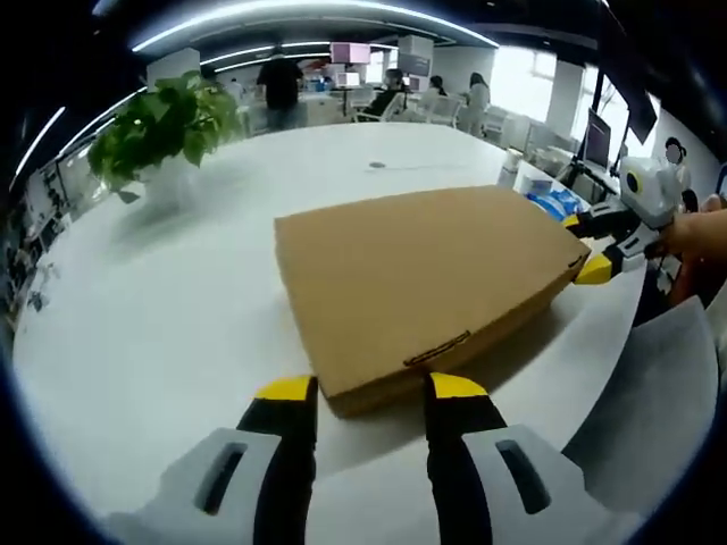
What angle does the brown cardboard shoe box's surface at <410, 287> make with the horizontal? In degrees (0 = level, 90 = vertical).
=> 1 degree
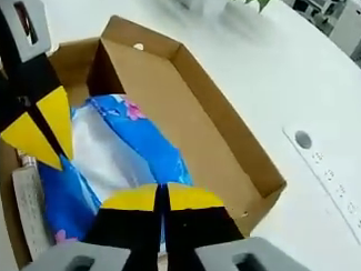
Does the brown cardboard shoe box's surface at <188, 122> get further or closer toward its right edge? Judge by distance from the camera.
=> Further
